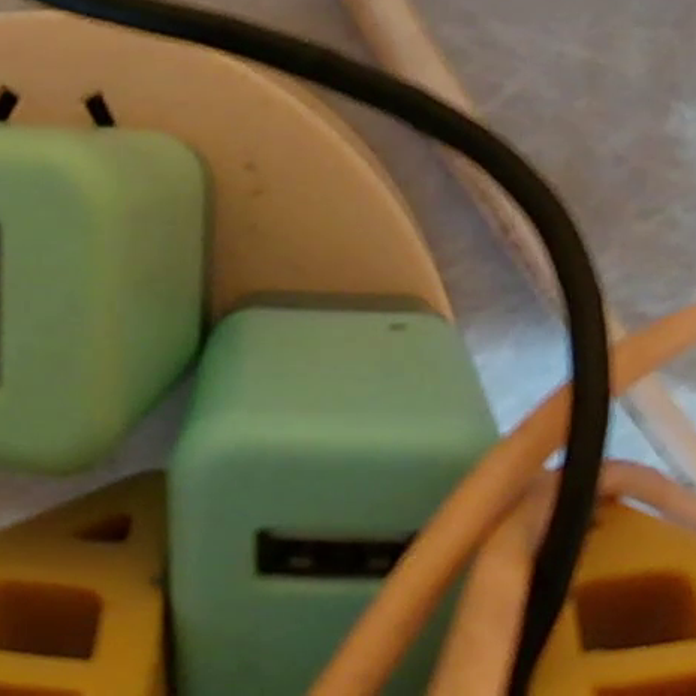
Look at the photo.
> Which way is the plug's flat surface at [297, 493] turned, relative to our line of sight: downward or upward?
downward
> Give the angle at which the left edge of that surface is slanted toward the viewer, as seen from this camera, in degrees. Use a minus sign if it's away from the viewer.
-7
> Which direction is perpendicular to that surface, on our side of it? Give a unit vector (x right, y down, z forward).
(-0.05, 0.27, -0.96)
